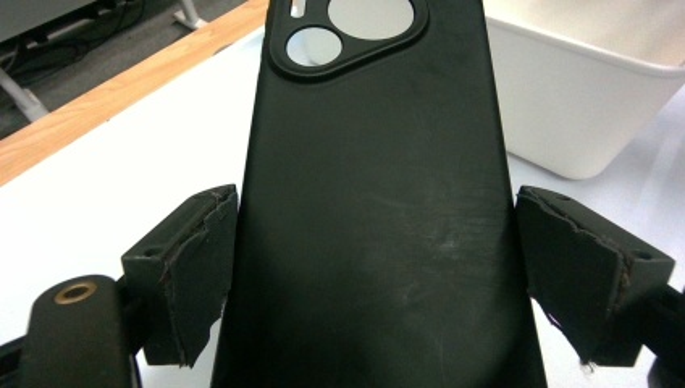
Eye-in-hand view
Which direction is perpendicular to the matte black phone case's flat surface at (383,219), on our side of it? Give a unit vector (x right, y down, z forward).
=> x=0.03, y=-0.34, z=-0.94
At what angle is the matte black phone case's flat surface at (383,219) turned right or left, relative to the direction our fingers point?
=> right by 2 degrees
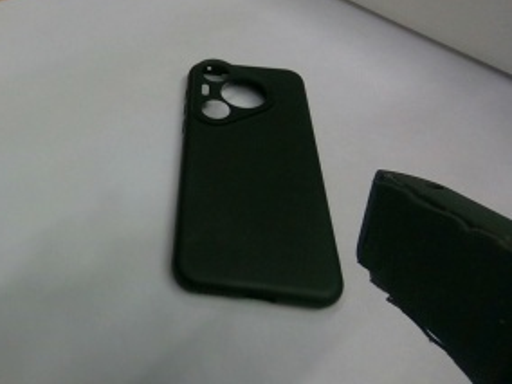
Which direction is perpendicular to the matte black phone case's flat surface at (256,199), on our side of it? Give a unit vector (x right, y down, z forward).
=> x=0.26, y=-0.56, z=-0.79
